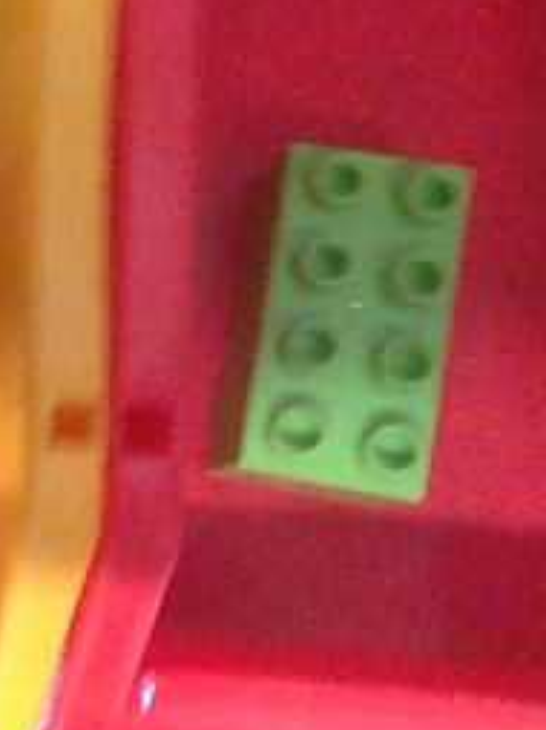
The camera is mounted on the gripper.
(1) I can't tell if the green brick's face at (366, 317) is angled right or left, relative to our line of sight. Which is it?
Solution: right
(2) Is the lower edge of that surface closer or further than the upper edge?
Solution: closer
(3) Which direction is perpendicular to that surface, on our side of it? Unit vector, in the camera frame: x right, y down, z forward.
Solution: x=0.37, y=-0.17, z=-0.92
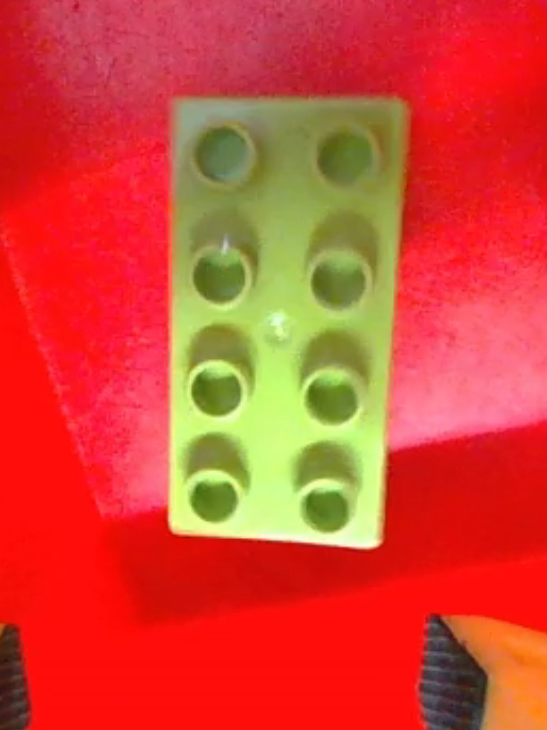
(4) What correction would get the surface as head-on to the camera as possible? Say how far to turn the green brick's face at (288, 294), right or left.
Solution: turn it right by 5°
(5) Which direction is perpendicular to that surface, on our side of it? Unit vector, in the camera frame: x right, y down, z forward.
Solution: x=-0.11, y=0.31, z=-0.95
